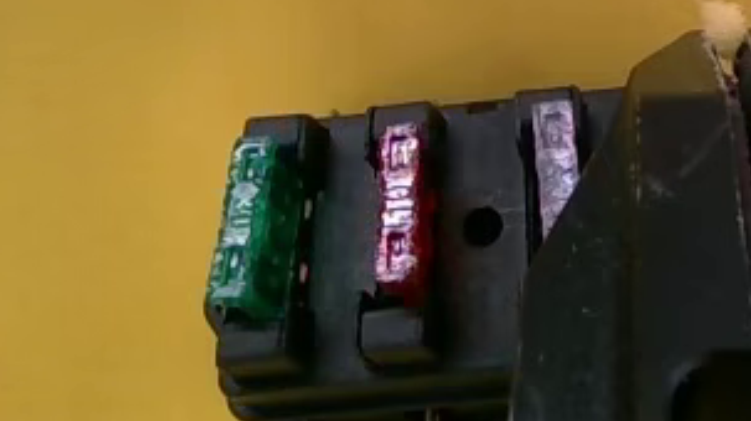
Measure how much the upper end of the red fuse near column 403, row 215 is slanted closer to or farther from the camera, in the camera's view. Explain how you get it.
Ends: upper column 402, row 124; lower column 404, row 309
Axis, lower to upper (right, down, forward): [-0.02, -0.90, 0.43]
Result: 25 degrees farther
